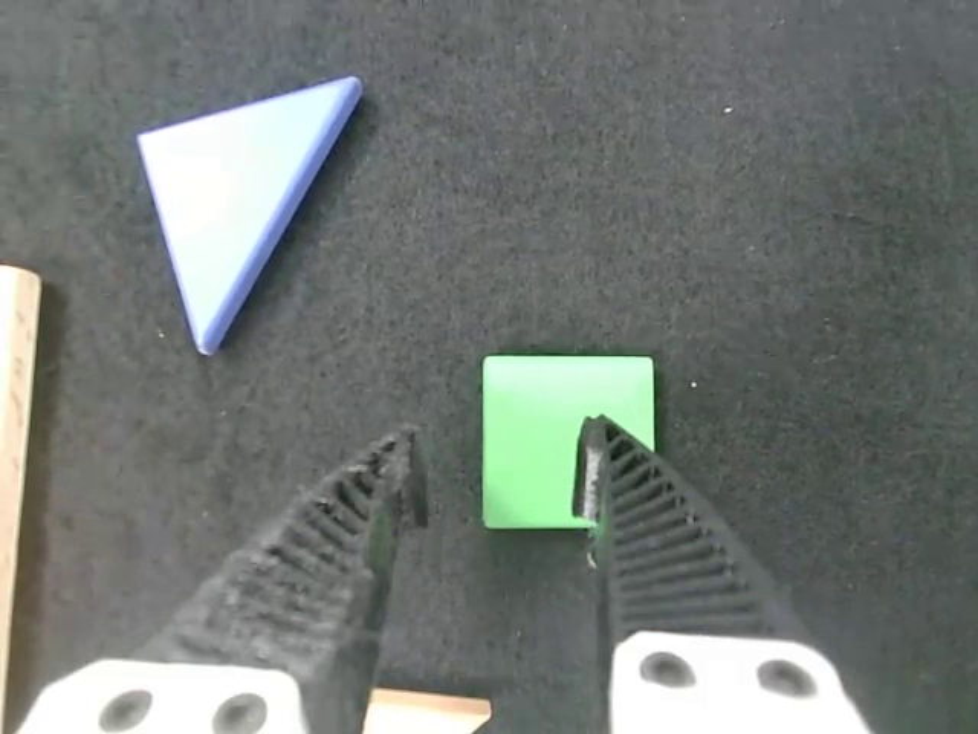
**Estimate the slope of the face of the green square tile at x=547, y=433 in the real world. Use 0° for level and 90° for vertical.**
2°

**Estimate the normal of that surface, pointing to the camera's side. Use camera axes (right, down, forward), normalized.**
[0.05, -0.06, -1.00]

